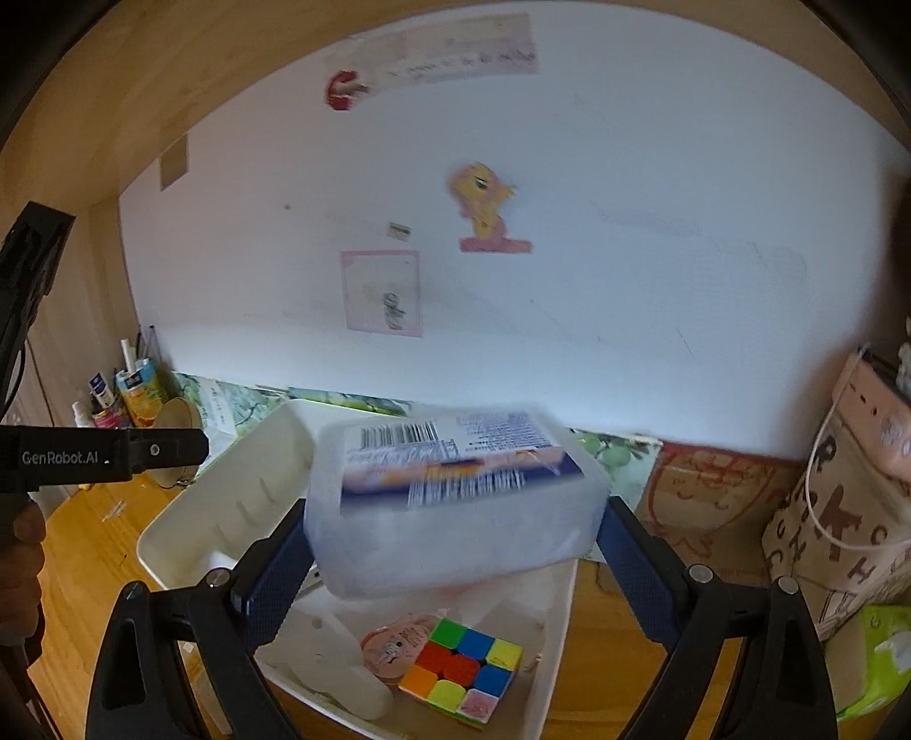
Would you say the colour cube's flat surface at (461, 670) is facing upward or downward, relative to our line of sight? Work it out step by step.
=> Normal (right, down, forward): x=-0.07, y=-0.90, z=-0.43
Result: Up.
